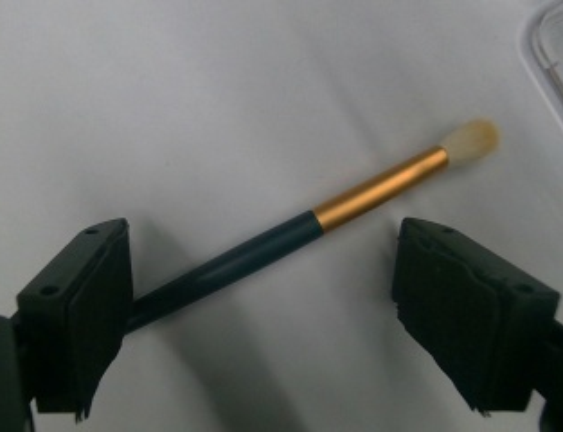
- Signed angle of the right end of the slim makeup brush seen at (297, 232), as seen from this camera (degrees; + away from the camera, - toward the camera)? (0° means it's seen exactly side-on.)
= 2
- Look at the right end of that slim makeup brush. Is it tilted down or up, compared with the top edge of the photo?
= up
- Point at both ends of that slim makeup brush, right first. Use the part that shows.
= (496, 128) and (123, 323)
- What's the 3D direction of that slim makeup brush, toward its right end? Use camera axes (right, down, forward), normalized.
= [0.88, -0.47, 0.01]
